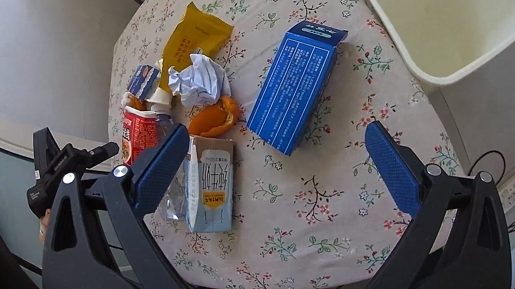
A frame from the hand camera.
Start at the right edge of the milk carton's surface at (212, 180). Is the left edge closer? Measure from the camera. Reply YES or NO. YES
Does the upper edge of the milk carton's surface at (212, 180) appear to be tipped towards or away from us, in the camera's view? towards us
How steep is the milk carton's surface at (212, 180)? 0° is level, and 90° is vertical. 62 degrees
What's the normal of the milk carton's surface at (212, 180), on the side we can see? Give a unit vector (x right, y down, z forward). x=0.52, y=0.08, z=-0.85
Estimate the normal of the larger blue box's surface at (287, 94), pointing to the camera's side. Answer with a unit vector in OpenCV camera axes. x=-0.50, y=0.03, z=-0.87
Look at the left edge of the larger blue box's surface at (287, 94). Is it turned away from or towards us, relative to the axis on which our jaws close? away from us
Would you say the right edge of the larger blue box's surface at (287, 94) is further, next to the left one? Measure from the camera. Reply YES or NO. NO
